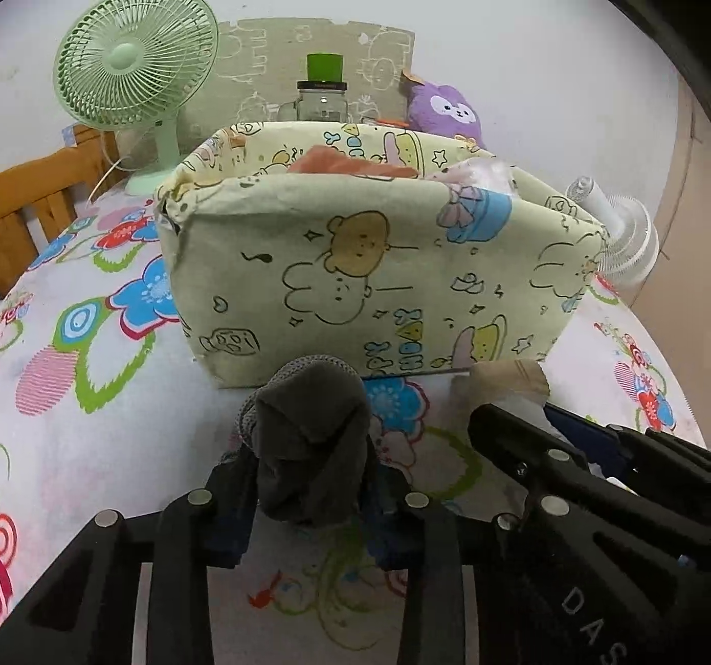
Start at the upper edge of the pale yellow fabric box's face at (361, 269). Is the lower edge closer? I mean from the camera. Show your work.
Normal (right, down, forward): [0.23, 0.72, -0.66]
Result: nope
